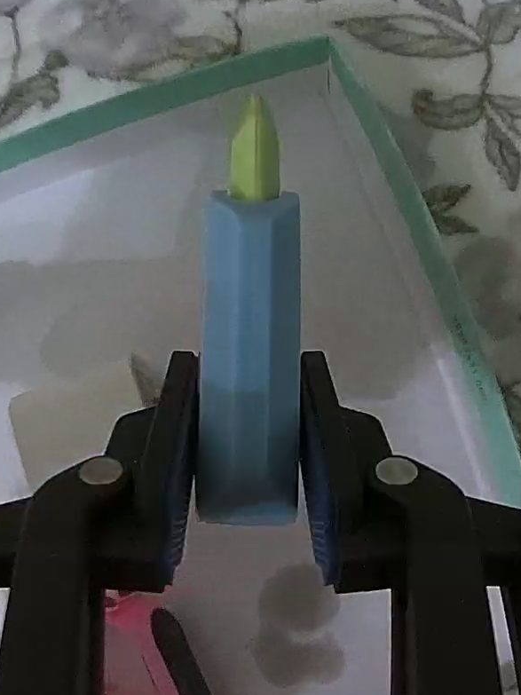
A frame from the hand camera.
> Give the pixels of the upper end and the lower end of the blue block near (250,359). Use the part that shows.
(253,193) and (245,525)
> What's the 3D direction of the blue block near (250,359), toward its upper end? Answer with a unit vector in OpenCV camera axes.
(0.02, -1.00, 0.08)
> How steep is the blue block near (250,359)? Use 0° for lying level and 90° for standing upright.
5 degrees
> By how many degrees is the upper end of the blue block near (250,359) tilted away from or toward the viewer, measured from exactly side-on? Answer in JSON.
{"direction": "away", "degrees": 4}
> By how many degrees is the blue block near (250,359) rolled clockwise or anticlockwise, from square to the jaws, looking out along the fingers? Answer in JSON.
{"direction": "clockwise", "degrees": 2}
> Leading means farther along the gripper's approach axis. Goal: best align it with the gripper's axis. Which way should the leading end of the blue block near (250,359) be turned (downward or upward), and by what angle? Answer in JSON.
{"turn": "down", "degrees": 58}
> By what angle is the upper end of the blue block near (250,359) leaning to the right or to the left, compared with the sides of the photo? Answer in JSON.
{"direction": "right", "degrees": 1}
